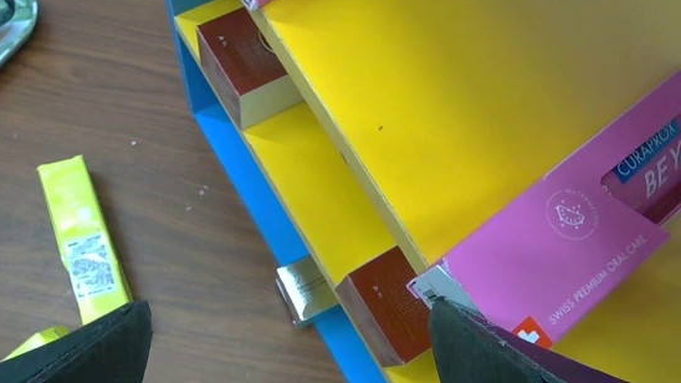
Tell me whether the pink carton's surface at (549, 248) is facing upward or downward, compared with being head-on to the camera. upward
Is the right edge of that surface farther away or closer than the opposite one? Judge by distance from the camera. farther away
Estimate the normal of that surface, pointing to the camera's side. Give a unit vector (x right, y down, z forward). (0.17, -0.44, -0.88)
